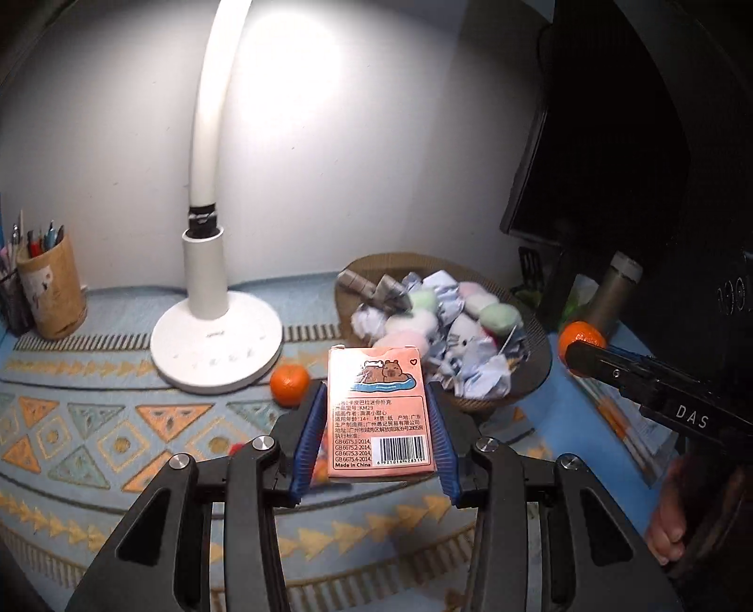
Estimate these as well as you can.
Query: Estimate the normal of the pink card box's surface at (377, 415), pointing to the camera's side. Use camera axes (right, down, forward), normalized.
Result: [0.04, -0.67, -0.74]
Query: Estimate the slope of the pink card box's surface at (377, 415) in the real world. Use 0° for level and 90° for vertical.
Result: 17°
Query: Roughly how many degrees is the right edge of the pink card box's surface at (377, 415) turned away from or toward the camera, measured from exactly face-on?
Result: 3° away
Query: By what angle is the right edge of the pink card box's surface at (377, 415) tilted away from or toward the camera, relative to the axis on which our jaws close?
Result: 1° away
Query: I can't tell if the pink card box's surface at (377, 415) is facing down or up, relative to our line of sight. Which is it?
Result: up
